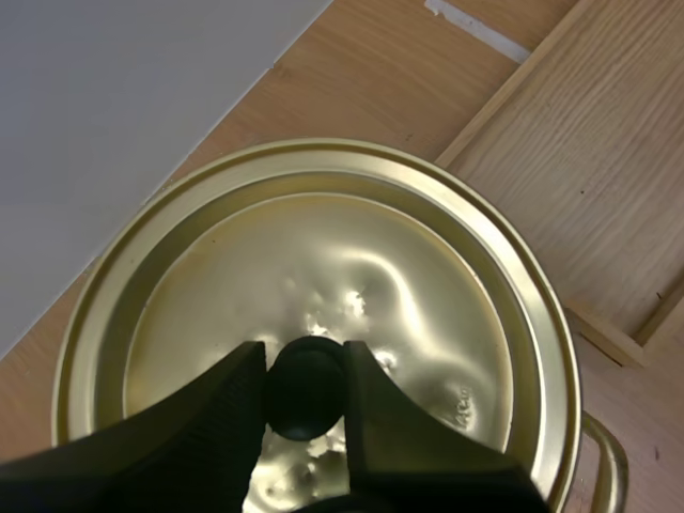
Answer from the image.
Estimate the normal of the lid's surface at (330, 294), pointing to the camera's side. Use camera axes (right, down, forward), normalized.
x=-0.07, y=-0.07, z=-1.00
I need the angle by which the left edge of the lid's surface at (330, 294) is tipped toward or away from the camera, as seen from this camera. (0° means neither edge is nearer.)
Away by 6°.
